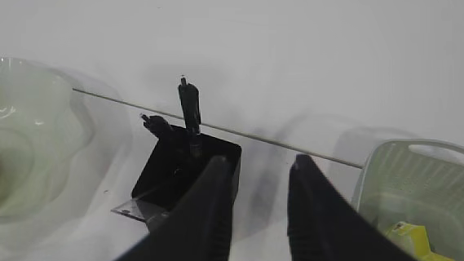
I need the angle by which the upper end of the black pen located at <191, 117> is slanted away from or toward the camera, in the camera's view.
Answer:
Toward by 44 degrees.
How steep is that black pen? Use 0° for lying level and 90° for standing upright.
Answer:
74 degrees.
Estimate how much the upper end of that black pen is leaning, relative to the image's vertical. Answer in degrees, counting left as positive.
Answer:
8
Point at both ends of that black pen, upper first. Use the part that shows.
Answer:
<186, 76> and <197, 158>
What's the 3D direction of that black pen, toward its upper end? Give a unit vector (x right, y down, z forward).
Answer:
x=-0.04, y=-0.70, z=-0.71
